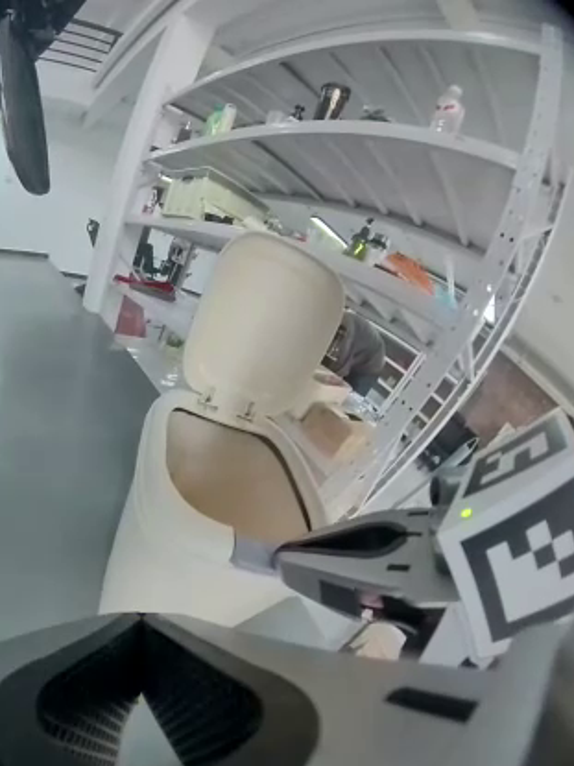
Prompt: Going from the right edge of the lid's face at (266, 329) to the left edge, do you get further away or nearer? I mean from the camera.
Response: nearer

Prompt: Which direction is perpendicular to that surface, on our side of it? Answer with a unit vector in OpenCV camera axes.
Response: x=0.36, y=0.33, z=-0.87

